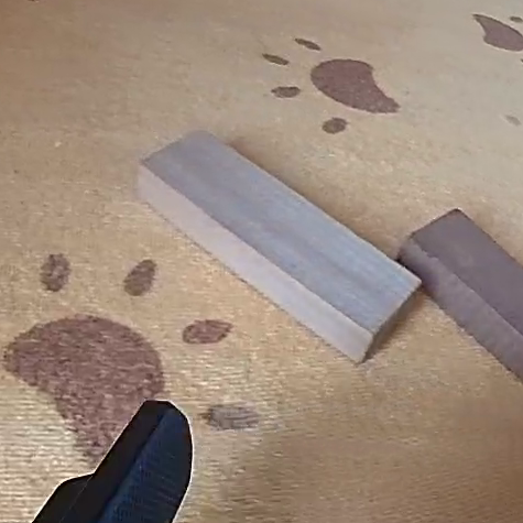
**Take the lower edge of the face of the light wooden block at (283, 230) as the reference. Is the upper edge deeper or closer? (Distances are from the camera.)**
deeper

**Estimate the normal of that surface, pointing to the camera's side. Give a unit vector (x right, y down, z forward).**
x=0.17, y=-0.64, z=-0.75

